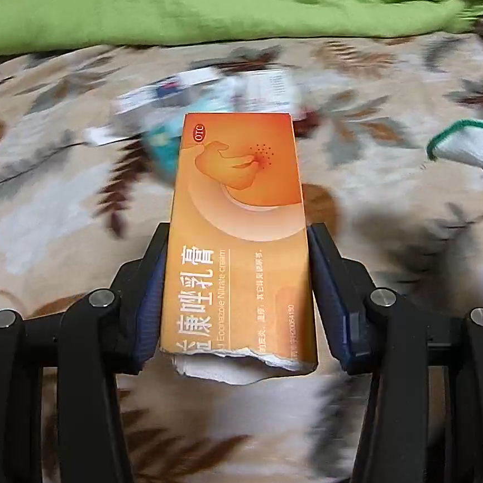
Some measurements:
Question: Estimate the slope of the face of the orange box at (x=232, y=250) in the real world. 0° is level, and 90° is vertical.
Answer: 15°

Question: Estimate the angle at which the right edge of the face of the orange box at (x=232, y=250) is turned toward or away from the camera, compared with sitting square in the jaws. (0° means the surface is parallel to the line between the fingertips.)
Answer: away from the camera by 6°

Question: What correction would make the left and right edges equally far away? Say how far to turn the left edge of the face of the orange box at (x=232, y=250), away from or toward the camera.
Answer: turn it away from the camera by 6°

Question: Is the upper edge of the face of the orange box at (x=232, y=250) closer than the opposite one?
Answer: no

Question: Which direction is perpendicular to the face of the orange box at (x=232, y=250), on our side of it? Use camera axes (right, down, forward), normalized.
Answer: x=0.12, y=-0.42, z=-0.90

